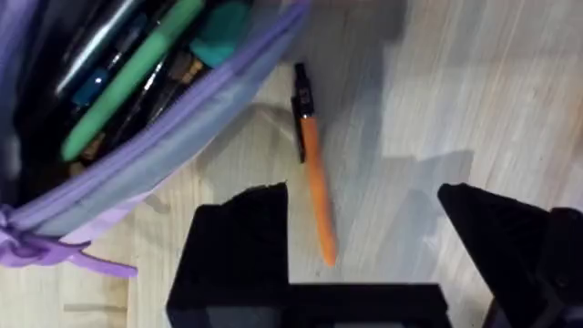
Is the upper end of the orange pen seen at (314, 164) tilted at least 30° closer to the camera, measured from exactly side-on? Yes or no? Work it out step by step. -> Ends: upper (295, 64); lower (333, 265)
Axis, lower to upper (right, down, forward): [-0.20, -0.94, -0.29]
Result: no
